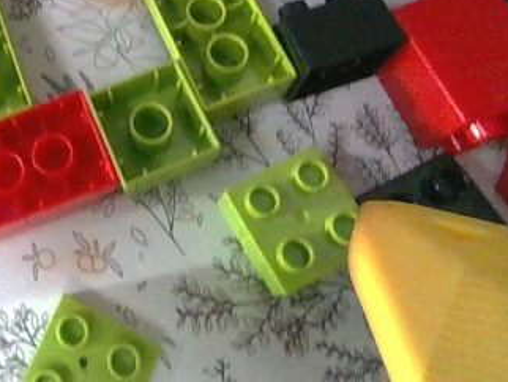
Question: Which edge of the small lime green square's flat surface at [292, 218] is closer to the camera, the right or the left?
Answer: Left

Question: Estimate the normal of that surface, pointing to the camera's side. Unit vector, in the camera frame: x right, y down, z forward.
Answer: (0.18, -0.20, -0.96)

